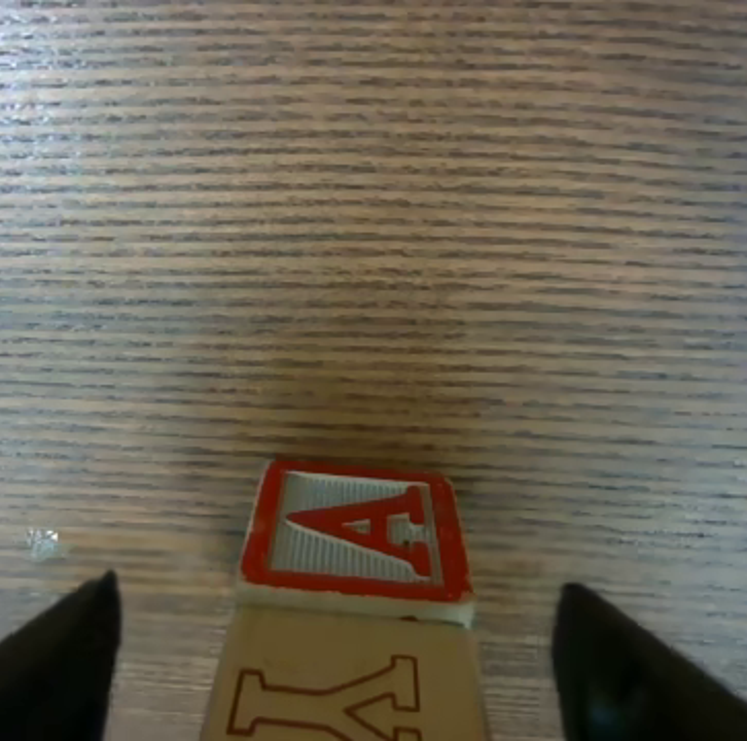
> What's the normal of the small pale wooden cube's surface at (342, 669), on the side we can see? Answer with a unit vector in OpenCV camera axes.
x=0.09, y=-0.89, z=-0.44
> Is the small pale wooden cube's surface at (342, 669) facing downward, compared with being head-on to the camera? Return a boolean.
false
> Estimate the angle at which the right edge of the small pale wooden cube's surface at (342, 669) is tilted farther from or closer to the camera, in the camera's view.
farther from the camera by 5 degrees
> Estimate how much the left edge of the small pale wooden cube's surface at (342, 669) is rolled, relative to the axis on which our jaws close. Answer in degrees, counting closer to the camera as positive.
3
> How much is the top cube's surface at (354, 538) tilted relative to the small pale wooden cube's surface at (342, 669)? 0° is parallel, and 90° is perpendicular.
1 degree
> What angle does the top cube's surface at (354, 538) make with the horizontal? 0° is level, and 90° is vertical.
89 degrees
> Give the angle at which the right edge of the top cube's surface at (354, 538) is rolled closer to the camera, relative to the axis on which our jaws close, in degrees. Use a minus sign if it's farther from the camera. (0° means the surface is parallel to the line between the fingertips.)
-3
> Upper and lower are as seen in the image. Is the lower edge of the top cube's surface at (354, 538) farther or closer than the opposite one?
closer
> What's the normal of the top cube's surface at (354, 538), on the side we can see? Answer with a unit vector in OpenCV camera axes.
x=0.09, y=-0.90, z=-0.42
